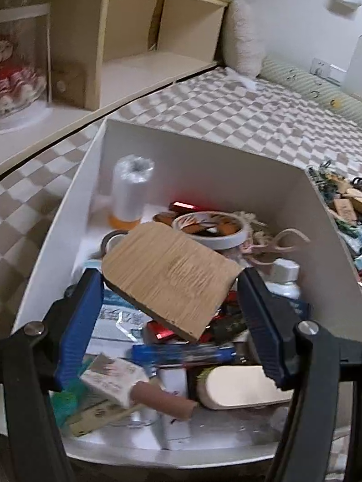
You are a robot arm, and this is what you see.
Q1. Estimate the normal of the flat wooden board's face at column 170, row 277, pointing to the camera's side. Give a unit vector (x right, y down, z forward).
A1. (0.04, -0.51, -0.86)

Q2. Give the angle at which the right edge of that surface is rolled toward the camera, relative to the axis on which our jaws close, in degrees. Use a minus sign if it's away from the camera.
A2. 1

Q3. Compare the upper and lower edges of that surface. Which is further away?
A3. The upper edge.

